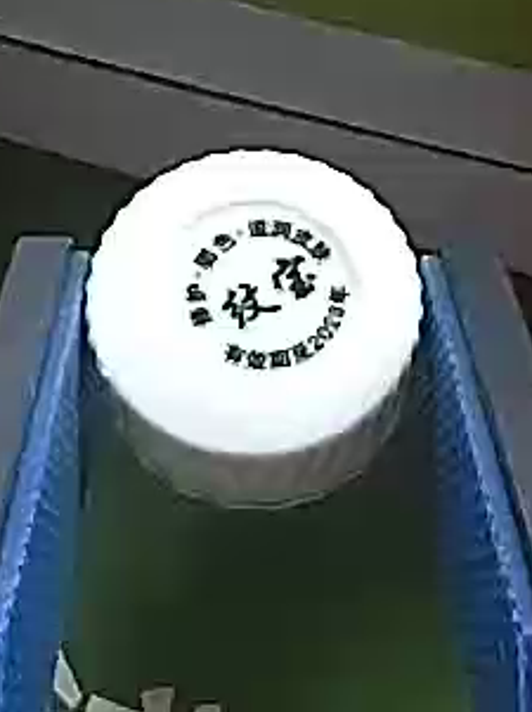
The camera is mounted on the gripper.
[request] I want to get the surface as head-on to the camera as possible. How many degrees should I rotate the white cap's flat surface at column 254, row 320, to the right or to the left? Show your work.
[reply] Normal (right, down, forward): x=-0.02, y=-0.35, z=-0.94
Result: turn it right by 2 degrees
